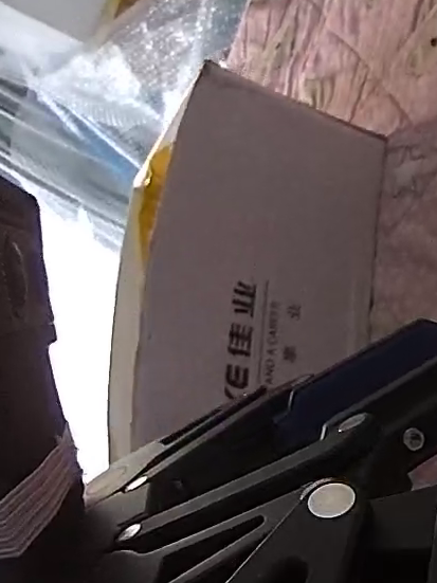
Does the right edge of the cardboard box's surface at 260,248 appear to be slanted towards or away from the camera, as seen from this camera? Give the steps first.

Normal (right, down, forward): [0.27, -0.14, -0.95]
Result: Away from the camera

